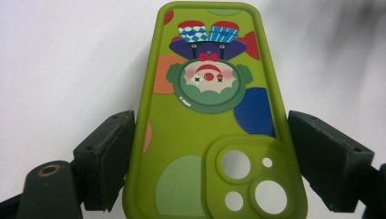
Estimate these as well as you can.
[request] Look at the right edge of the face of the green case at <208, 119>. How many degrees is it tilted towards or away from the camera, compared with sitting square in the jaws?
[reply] towards the camera by 2 deg
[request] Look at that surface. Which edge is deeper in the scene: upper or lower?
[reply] the upper edge
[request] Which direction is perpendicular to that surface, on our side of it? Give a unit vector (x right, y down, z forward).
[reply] (-0.03, -0.51, -0.86)
